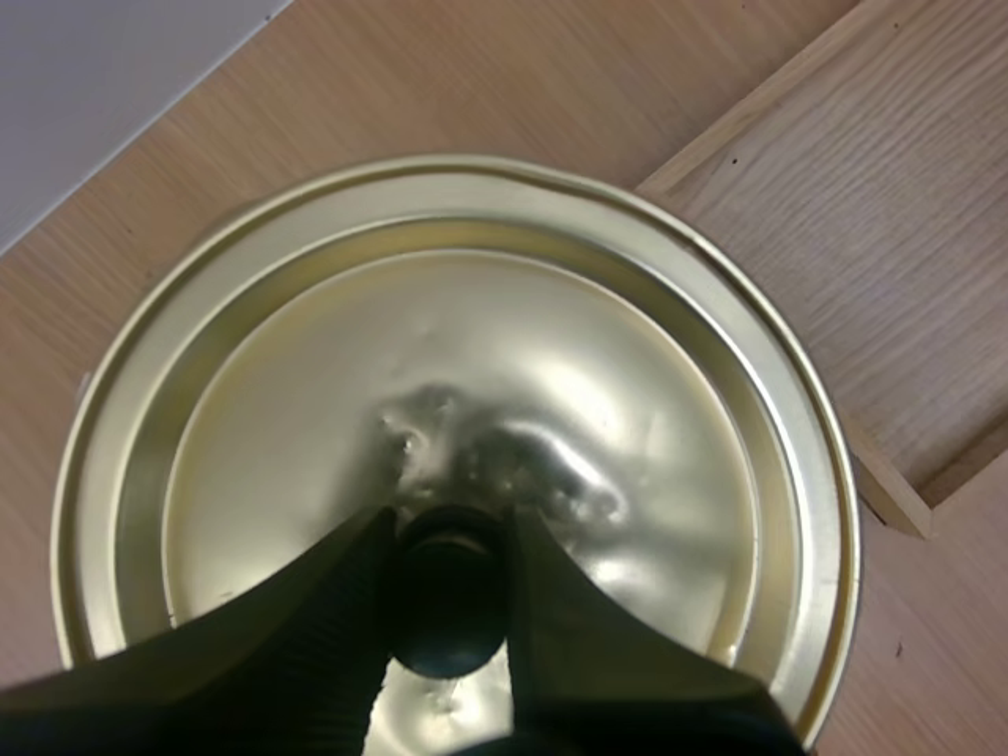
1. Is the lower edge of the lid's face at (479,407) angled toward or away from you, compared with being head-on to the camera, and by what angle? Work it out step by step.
Normal (right, down, forward): [-0.01, 0.05, -1.00]
Result: 6° away.
